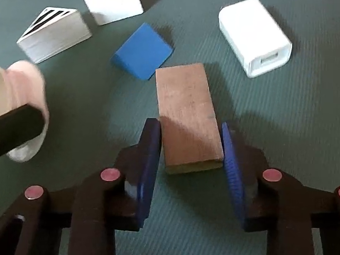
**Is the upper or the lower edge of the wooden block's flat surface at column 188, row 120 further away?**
Upper.

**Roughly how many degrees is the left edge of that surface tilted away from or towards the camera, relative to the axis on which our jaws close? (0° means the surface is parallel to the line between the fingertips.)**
Away by 6°.

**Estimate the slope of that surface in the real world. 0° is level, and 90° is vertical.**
5°.

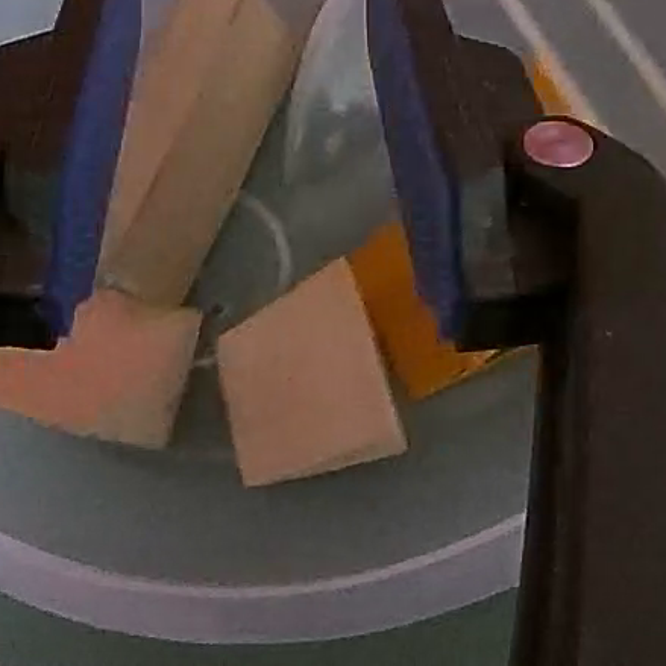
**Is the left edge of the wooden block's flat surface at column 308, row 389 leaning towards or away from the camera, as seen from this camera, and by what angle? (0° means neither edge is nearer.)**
Away by 47°.

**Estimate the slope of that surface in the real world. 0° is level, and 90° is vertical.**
31°.

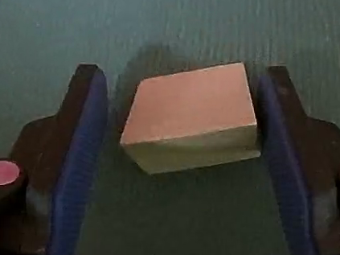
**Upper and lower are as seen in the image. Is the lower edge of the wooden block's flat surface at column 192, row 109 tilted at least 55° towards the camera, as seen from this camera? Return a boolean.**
False

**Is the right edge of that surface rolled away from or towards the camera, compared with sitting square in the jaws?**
Towards.

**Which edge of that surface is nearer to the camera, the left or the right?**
Right.

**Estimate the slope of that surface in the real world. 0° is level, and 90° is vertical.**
20°.

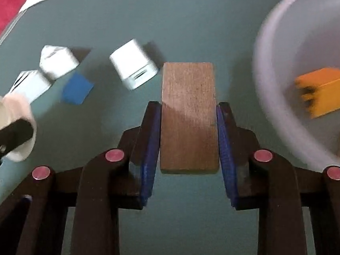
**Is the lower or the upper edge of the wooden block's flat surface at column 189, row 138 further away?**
Upper.

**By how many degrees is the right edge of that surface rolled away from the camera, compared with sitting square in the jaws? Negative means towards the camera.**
-1

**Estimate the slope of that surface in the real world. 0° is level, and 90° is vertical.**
24°.

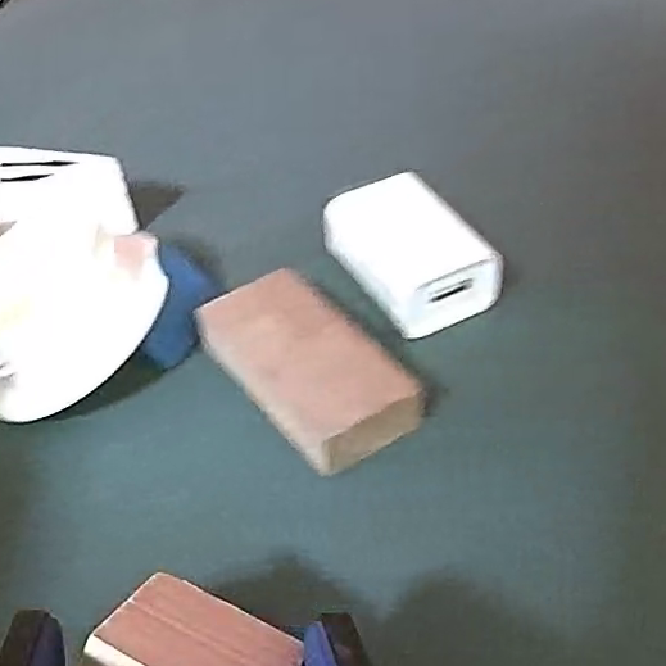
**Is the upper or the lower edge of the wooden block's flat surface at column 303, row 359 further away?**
Upper.

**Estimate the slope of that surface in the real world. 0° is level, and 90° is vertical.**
1°.

